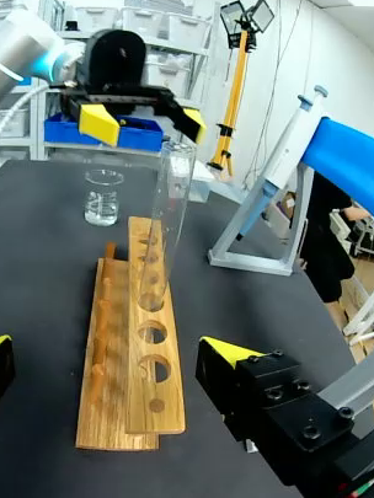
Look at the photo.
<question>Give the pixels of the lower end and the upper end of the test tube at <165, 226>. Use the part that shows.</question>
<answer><148, 311> and <179, 141></answer>
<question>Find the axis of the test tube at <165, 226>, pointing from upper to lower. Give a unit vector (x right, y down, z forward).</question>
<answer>x=-0.22, y=0.83, z=0.51</answer>
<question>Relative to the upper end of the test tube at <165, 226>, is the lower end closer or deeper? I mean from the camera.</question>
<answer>deeper</answer>
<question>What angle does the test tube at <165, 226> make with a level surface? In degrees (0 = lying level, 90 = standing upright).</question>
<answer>87°</answer>
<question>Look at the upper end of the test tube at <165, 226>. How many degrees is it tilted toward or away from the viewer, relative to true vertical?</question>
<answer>2° away</answer>
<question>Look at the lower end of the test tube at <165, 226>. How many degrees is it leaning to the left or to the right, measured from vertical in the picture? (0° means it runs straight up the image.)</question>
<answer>10° left</answer>
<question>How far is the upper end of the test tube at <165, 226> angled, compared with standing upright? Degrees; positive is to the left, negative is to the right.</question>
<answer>3</answer>
